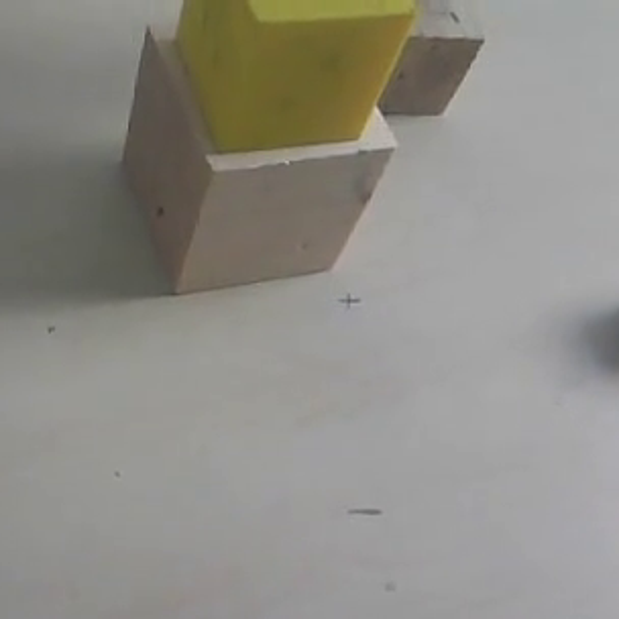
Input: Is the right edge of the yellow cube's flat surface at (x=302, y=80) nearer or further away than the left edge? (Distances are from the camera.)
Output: further away
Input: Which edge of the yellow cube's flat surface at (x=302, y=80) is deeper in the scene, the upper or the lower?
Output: lower
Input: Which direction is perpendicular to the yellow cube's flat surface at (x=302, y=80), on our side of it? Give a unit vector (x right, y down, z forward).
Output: [0.32, 0.82, -0.47]
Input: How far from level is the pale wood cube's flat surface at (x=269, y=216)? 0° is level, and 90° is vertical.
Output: 89 deg
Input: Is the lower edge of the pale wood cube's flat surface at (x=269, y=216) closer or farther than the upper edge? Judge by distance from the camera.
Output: farther
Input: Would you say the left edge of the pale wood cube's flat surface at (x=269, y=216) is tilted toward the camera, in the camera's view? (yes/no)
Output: yes
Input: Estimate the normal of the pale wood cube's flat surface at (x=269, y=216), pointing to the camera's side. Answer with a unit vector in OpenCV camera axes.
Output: [0.37, 0.81, -0.45]
